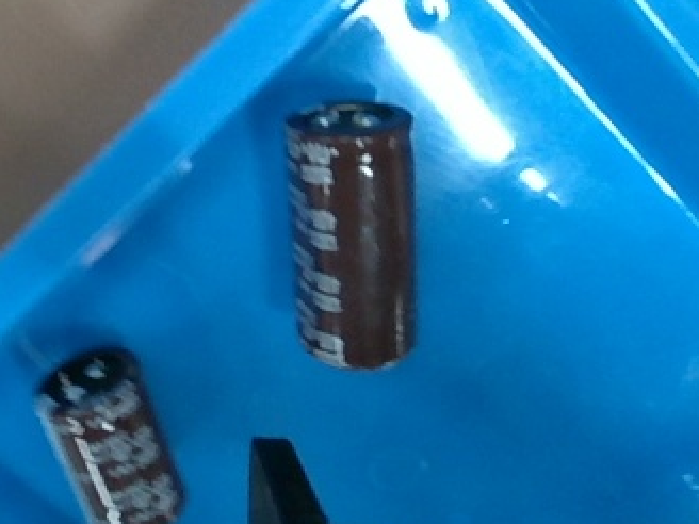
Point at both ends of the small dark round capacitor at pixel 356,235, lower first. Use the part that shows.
360,368 and 351,104
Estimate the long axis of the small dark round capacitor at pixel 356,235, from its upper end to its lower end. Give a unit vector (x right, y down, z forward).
x=0.02, y=0.88, z=0.48
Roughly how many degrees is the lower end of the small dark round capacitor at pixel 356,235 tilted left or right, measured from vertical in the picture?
Right by 2 degrees
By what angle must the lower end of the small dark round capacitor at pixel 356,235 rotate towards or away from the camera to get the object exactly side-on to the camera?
Turn it towards the camera by 28 degrees
